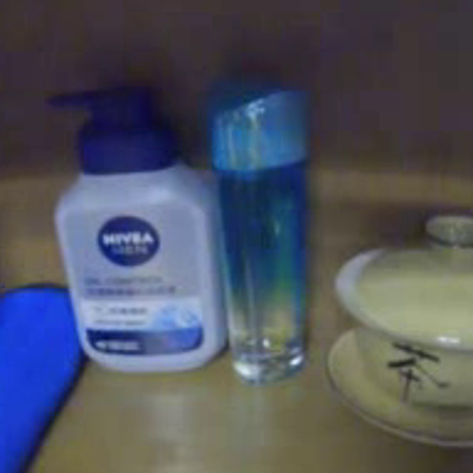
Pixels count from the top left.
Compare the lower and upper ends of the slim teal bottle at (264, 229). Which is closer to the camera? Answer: The upper end
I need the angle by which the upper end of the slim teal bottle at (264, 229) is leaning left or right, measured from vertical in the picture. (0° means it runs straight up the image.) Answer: 4° left
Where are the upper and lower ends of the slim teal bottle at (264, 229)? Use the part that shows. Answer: (254, 81) and (273, 380)
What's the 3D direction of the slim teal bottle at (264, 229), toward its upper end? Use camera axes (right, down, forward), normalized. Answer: x=-0.07, y=-0.90, z=-0.42
